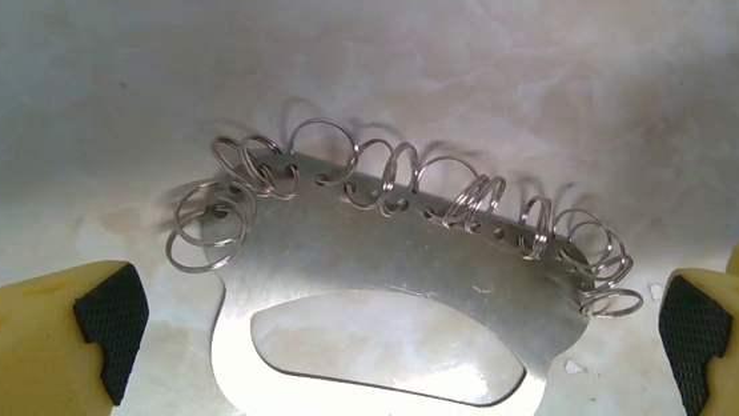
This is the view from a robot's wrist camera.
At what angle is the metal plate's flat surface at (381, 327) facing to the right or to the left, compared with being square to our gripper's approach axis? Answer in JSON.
{"direction": "right", "degrees": 25}

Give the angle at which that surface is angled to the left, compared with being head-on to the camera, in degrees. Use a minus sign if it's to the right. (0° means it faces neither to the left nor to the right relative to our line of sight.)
-21

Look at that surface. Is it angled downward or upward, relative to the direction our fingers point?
up

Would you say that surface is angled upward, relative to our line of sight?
no

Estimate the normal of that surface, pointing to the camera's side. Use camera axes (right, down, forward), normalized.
x=0.32, y=0.11, z=-0.94

